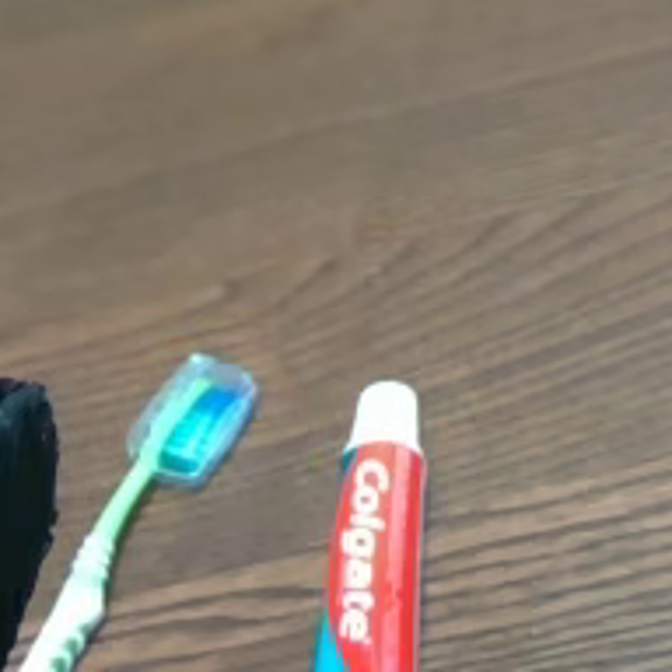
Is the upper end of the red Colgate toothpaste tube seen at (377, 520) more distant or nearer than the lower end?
More distant
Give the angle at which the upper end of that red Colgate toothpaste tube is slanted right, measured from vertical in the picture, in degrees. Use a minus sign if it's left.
6
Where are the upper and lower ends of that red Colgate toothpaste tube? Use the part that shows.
(390, 382) and (362, 671)
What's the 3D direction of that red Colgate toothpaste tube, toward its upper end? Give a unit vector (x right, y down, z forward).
(0.10, -0.77, 0.64)
